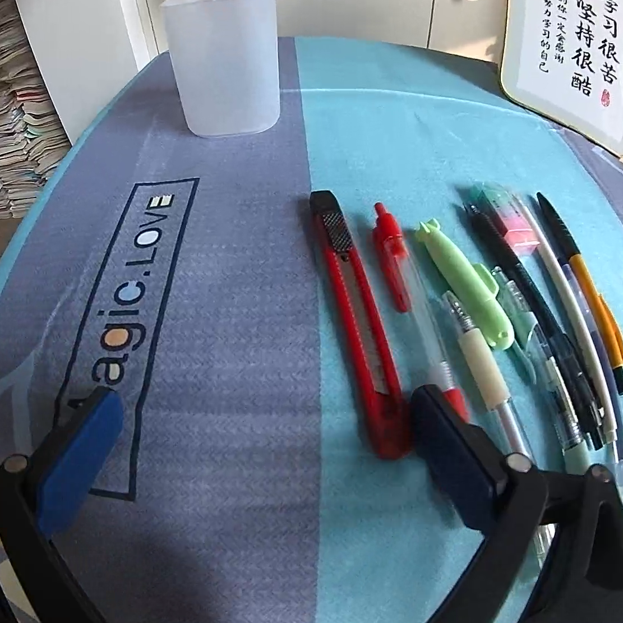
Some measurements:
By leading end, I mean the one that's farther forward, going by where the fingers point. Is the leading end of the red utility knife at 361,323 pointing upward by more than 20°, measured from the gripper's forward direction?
yes

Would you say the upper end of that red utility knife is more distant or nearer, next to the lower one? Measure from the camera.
more distant

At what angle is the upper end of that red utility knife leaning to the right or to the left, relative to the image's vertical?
to the left by 15°

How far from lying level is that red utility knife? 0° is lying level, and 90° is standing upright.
1°

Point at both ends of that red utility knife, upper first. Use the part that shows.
321,189 and 393,459

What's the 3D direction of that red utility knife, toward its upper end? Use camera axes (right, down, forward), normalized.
x=-0.18, y=-0.87, z=0.46

